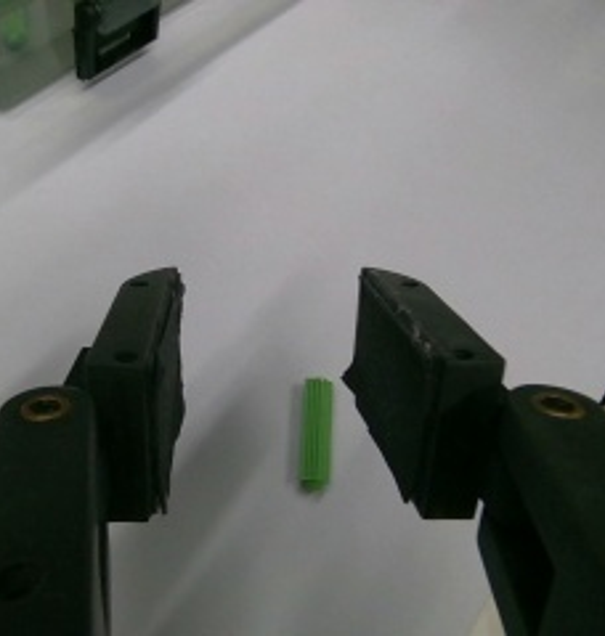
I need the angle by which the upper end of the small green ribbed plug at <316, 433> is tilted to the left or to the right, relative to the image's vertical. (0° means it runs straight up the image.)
To the right by 3°.
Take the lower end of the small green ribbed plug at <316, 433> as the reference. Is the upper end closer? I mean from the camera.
No.
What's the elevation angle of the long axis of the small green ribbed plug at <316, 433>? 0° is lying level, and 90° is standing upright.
3°.
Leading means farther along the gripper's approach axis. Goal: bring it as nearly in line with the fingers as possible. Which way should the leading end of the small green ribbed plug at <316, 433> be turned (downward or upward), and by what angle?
Turn it downward by 51°.
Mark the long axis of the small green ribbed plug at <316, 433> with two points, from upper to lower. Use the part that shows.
<319, 377> and <312, 490>
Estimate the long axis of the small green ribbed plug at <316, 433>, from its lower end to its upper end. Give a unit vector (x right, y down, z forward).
(0.06, -0.93, 0.37)
